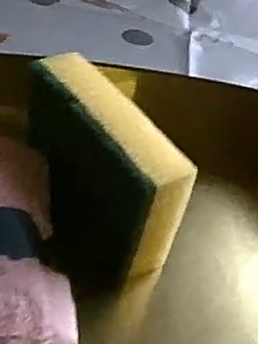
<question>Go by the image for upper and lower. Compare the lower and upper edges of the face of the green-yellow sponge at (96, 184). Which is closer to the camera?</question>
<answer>the upper edge</answer>
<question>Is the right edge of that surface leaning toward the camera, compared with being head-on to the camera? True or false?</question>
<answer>true</answer>
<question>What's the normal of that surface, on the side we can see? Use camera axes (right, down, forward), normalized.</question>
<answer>(-0.77, 0.26, -0.58)</answer>
